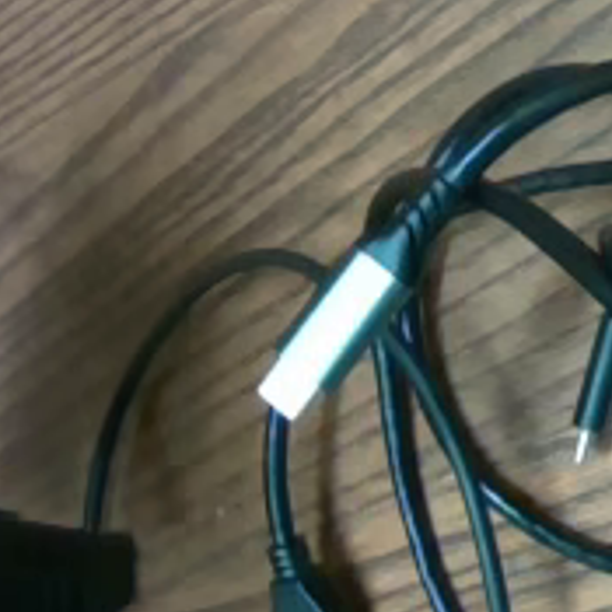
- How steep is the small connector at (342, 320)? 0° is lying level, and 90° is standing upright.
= 6°
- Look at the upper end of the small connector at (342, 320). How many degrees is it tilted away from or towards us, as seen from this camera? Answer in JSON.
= {"direction": "towards", "degrees": 21}
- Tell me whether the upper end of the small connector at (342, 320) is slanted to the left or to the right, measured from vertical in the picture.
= Right
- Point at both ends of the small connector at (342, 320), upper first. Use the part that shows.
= (411, 234) and (271, 409)
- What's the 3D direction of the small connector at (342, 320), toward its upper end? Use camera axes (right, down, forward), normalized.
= (0.56, -0.75, -0.36)
